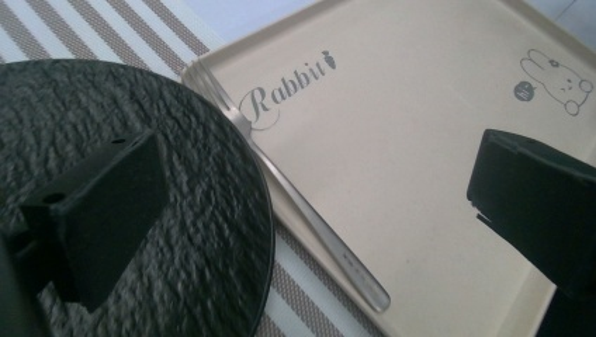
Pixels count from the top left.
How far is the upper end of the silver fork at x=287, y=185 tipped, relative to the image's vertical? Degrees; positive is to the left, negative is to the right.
38
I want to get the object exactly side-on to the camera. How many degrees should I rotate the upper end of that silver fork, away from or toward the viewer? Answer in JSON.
{"turn": "toward", "degrees": 15}
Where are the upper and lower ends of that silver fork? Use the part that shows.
x=193, y=64 and x=384, y=309
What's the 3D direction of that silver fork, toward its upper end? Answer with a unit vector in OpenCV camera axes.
x=-0.61, y=-0.76, z=0.23
